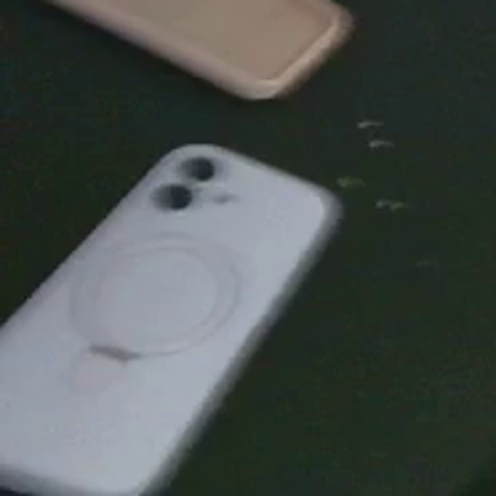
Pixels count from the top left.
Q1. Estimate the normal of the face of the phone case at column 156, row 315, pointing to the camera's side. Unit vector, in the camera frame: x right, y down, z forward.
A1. [0.19, -0.58, -0.79]

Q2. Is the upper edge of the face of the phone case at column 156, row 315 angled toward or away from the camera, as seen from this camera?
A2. Away

